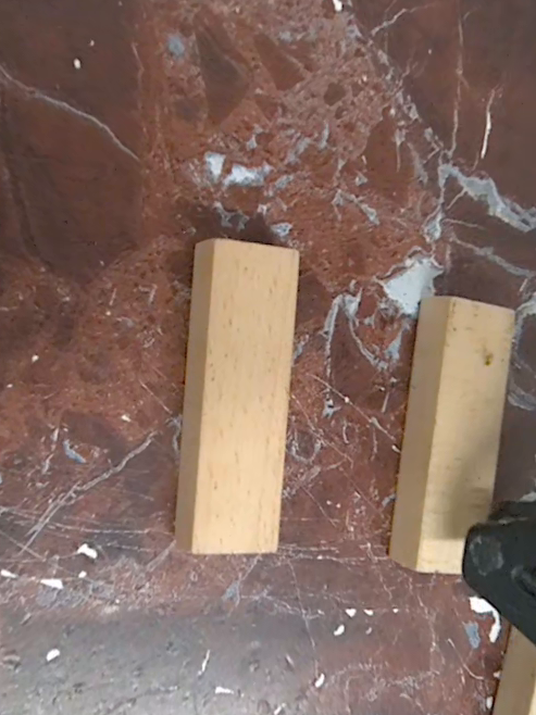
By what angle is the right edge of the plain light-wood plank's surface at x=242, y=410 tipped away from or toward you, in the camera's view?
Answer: 24° away
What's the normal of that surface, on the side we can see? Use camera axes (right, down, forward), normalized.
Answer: (0.43, 0.03, -0.90)
